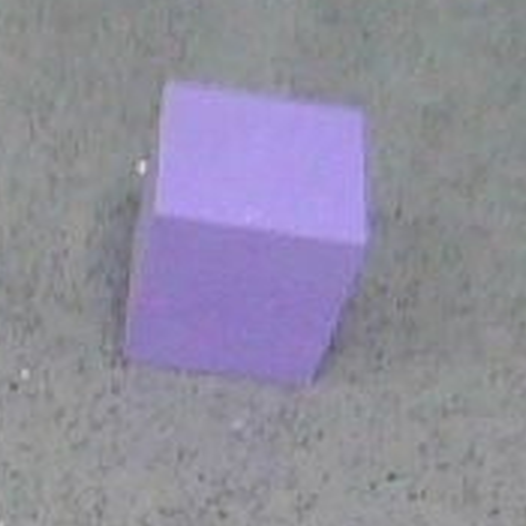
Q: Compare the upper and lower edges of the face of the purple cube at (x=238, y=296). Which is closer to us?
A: upper
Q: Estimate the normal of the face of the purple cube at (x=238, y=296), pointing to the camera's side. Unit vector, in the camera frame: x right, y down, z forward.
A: [0.00, 0.67, -0.74]
